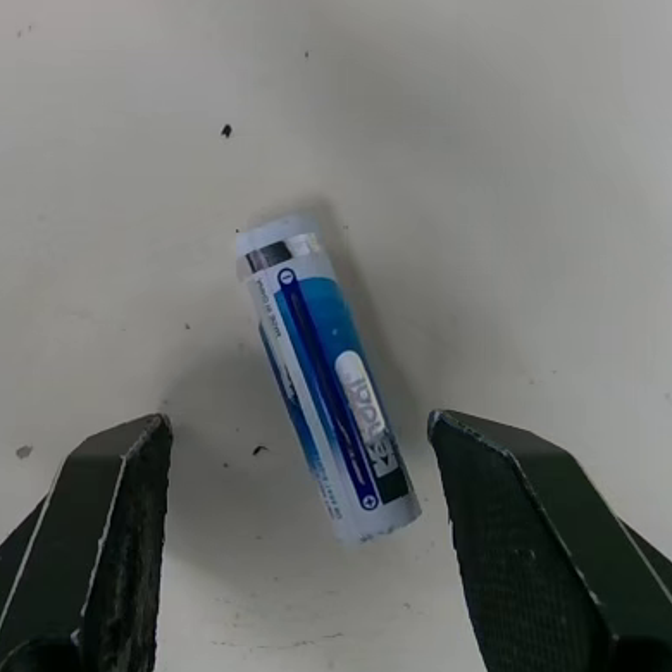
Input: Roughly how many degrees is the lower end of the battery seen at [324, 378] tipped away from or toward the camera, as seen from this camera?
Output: 2 degrees toward.
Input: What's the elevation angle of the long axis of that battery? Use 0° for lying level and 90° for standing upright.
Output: 5 degrees.
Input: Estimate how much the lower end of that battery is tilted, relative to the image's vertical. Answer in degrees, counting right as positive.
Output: 20
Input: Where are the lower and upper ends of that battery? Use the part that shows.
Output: [381, 535] and [267, 223]
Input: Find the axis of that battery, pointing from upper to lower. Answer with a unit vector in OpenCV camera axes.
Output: x=0.35, y=0.93, z=-0.09
